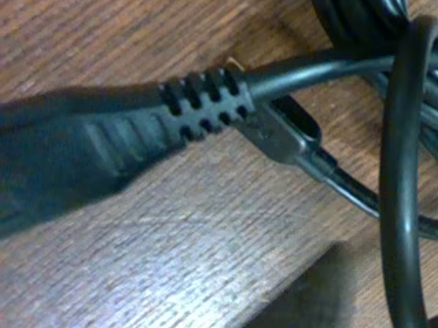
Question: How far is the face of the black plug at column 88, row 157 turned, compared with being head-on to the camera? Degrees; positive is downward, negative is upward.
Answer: 23

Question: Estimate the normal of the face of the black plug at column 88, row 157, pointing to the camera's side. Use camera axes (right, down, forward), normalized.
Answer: [0.13, 0.40, -0.91]

